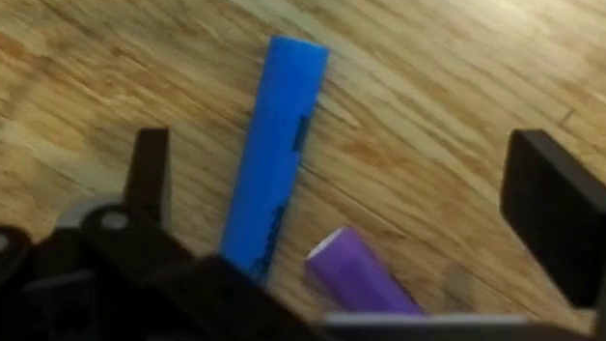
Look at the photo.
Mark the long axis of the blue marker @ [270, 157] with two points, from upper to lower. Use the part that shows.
[298, 40] and [242, 277]
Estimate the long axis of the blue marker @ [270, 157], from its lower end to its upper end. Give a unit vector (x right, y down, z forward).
(0.24, -0.95, -0.18)
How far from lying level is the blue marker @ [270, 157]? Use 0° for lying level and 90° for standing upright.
1°.
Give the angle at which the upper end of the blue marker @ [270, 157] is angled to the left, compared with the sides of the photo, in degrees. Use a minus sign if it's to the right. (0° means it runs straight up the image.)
-13
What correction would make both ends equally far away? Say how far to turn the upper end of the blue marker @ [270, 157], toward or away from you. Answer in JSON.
{"turn": "away", "degrees": 10}
